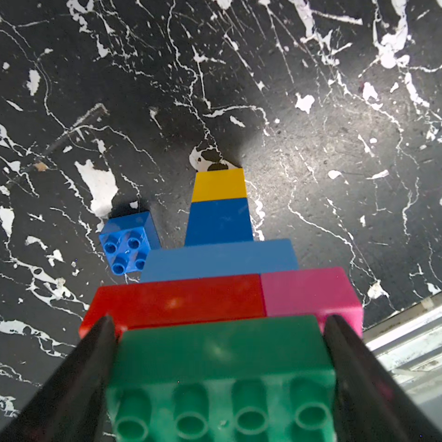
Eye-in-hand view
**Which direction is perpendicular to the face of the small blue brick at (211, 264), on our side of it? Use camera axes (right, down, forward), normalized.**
[-0.03, -0.87, -0.49]

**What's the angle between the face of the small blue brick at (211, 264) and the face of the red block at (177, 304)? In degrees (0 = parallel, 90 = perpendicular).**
2 deg

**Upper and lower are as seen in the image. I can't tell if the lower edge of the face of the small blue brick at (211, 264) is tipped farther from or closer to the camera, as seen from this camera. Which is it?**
closer

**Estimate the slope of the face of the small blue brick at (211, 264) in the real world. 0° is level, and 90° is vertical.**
88 deg

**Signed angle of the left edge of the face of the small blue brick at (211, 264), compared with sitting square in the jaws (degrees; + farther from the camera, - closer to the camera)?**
1

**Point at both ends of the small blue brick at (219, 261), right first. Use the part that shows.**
(296, 253) and (140, 268)

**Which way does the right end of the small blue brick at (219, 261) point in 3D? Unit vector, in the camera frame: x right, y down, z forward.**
[0.99, -0.08, 0.07]

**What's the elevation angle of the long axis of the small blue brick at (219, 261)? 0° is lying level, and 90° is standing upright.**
6 deg

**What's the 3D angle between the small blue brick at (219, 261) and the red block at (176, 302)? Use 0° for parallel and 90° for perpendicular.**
3 deg

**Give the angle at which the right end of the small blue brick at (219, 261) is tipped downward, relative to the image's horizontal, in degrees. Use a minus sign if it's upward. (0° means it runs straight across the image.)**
-6

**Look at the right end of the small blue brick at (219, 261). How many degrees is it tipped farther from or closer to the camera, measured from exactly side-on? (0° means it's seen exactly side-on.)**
3 deg farther

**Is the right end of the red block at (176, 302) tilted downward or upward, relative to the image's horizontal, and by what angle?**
4 deg up

